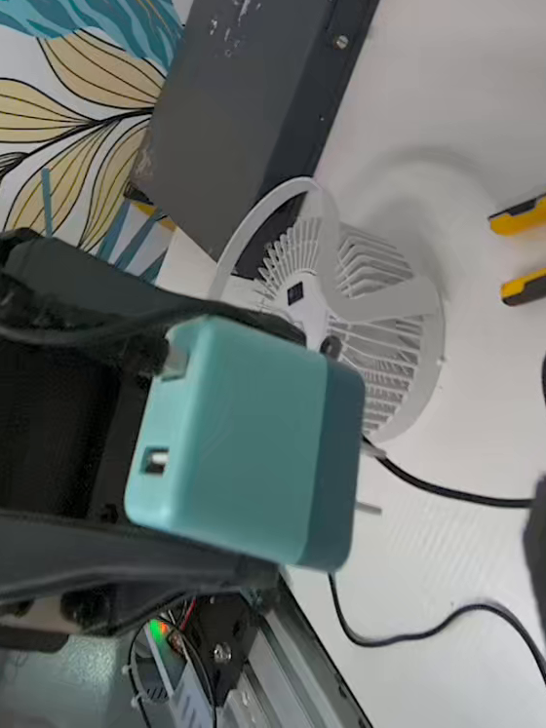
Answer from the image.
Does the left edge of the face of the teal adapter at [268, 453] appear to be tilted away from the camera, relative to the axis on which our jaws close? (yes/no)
No.

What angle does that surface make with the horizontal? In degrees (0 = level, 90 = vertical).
80 degrees.

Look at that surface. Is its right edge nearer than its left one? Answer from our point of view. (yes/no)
No.

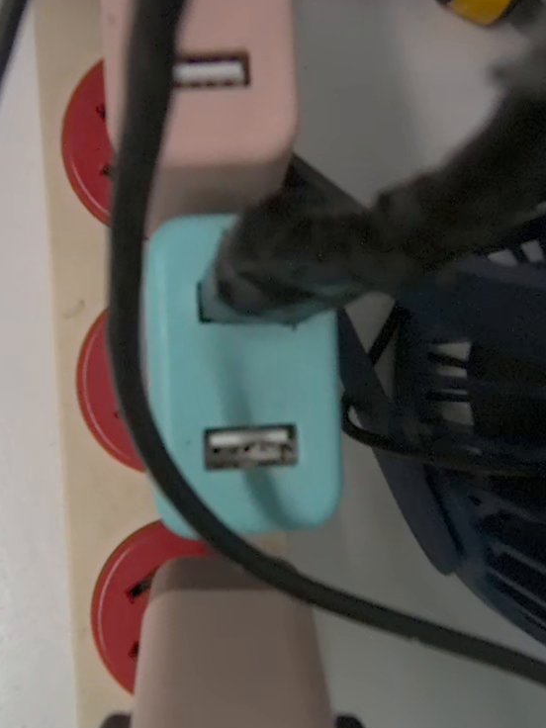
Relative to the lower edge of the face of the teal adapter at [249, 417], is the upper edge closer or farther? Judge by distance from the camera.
Closer.

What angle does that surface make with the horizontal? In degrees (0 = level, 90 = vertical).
5 degrees.

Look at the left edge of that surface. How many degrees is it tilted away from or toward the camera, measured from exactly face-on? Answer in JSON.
{"direction": "toward", "degrees": 6}

